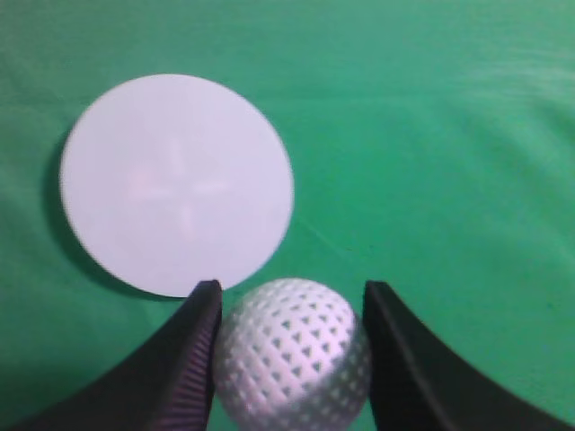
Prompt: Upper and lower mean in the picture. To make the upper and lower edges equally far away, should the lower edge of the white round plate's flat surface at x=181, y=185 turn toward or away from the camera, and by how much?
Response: turn it 6 degrees toward the camera

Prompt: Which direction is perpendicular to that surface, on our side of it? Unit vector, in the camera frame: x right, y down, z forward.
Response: (0.04, 0.16, -0.99)

